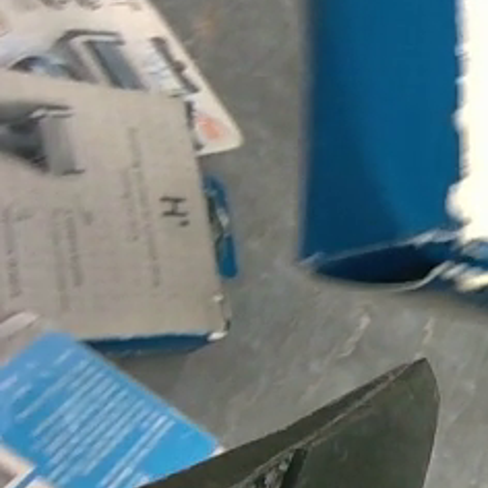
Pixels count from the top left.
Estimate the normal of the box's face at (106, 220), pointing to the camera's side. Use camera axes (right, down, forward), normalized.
x=0.49, y=-0.33, z=-0.80
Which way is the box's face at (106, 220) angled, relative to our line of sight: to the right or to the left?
right
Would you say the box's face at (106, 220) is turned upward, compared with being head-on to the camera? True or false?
true
